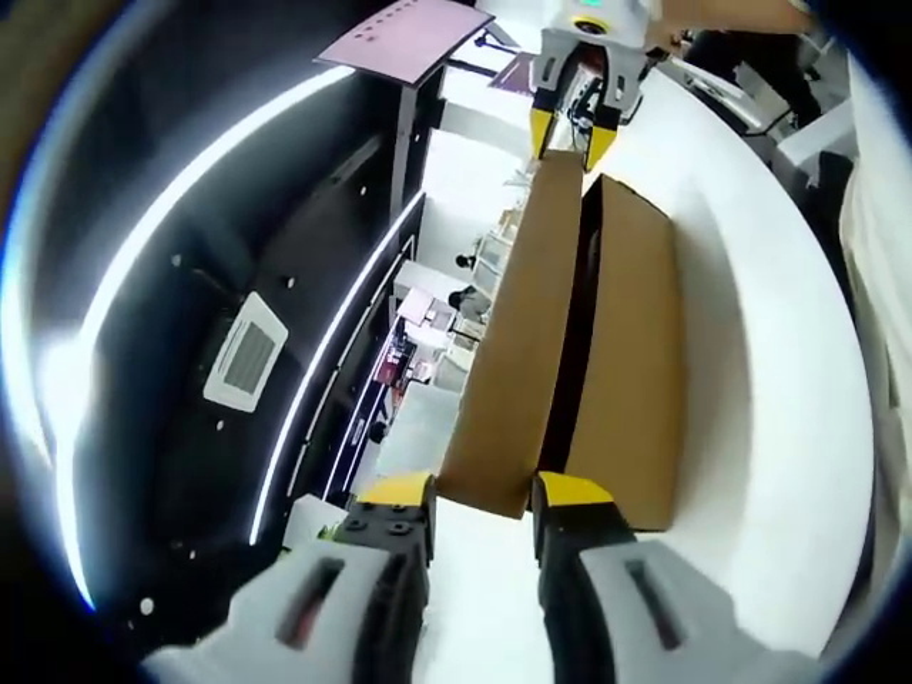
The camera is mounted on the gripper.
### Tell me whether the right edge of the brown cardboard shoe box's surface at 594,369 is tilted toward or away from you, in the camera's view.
Away from me

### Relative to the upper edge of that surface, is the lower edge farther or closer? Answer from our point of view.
Closer

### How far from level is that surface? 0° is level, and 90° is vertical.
86 degrees

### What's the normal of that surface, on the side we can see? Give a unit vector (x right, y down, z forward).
x=0.25, y=-0.32, z=-0.91

